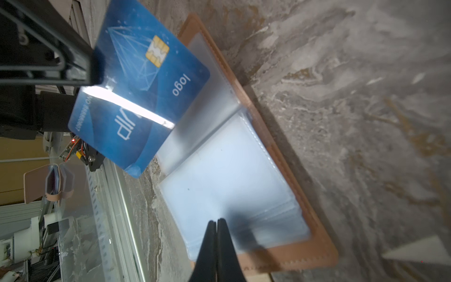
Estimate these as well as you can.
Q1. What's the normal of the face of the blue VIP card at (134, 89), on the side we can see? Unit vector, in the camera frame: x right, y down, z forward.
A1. [-0.05, 0.43, -0.90]

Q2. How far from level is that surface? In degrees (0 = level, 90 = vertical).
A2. 38°

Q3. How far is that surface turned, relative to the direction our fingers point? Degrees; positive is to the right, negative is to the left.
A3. -7

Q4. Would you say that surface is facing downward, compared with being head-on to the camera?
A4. yes

